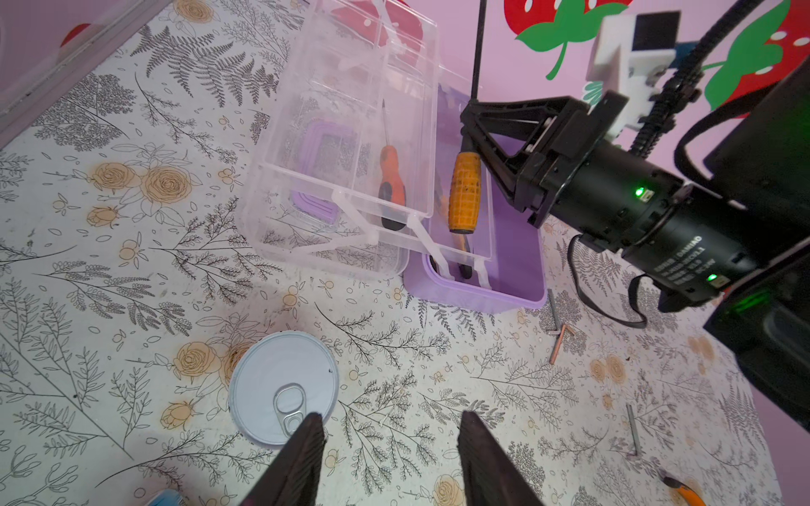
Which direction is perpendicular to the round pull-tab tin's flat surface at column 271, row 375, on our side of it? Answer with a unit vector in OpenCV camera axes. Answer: x=0.40, y=-0.38, z=-0.83
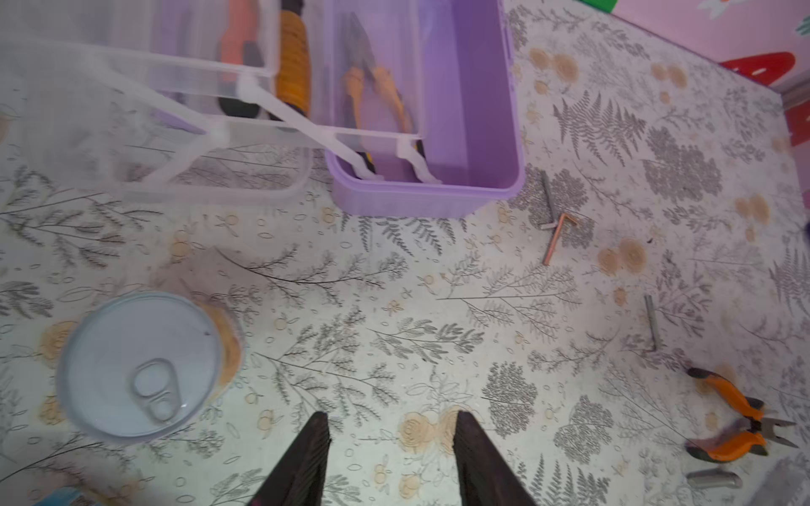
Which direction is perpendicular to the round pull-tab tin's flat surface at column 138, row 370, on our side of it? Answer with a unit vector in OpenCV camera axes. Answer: x=0.29, y=-0.20, z=-0.94
